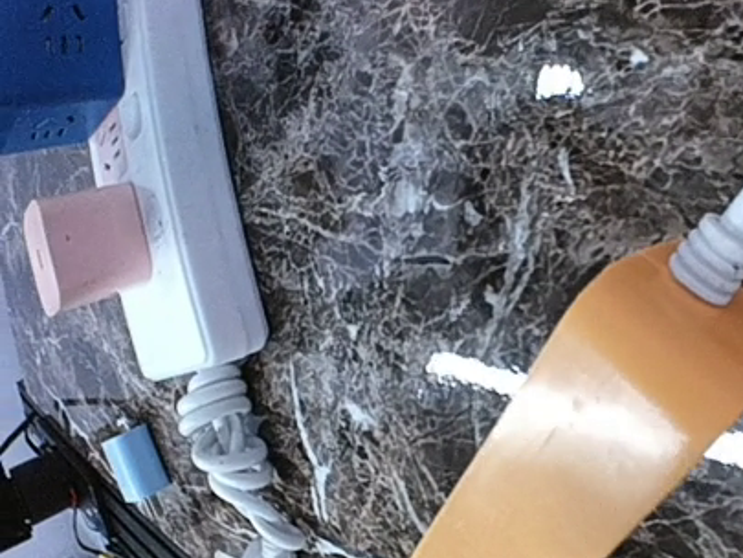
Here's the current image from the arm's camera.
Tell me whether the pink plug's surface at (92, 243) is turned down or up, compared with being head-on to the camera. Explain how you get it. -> Normal (right, down, forward): [0.68, -0.20, -0.70]
Result: up
